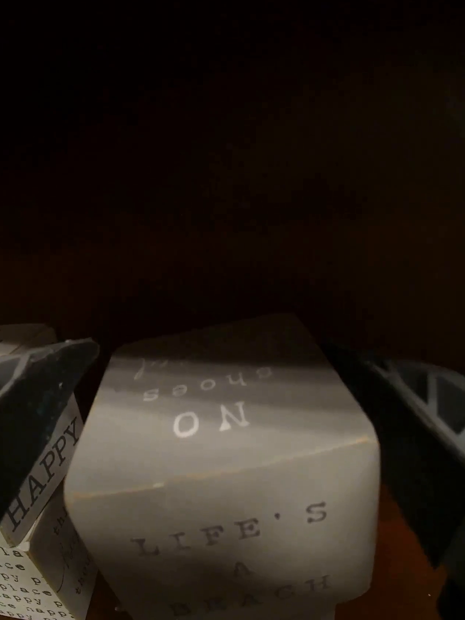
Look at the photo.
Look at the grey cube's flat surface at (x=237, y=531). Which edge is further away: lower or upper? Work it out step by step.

Normal (right, down, forward): x=0.12, y=0.35, z=-0.93
Result: The lower edge

